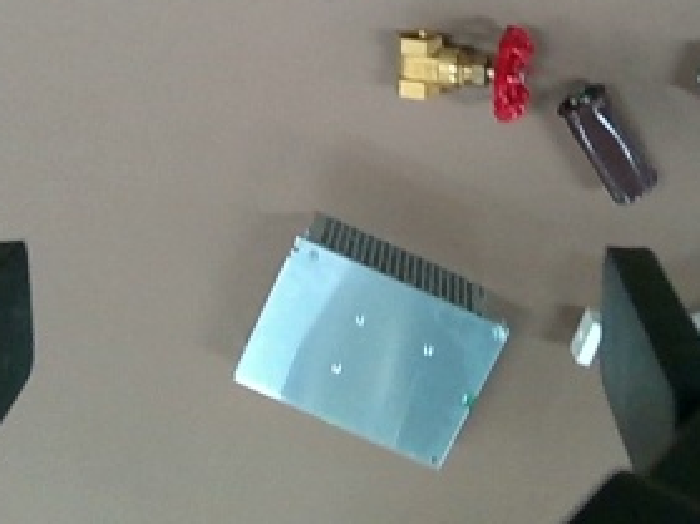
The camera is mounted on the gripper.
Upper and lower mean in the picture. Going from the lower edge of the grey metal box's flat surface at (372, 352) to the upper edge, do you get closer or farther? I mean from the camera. Closer
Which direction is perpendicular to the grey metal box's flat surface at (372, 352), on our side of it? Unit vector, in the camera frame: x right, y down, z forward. [-0.10, 0.46, -0.88]
